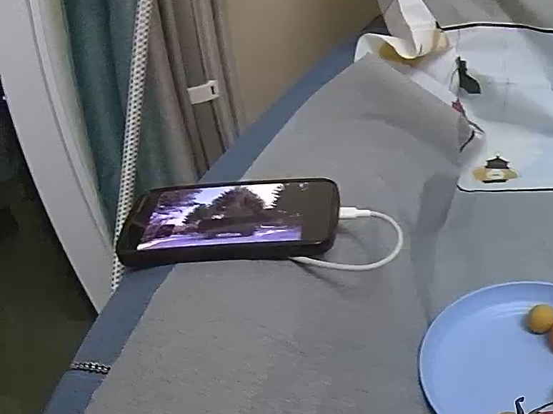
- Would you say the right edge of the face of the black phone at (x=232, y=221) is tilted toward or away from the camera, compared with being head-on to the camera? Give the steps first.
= Normal (right, down, forward): x=-0.10, y=-0.81, z=-0.58
Result: Toward the camera
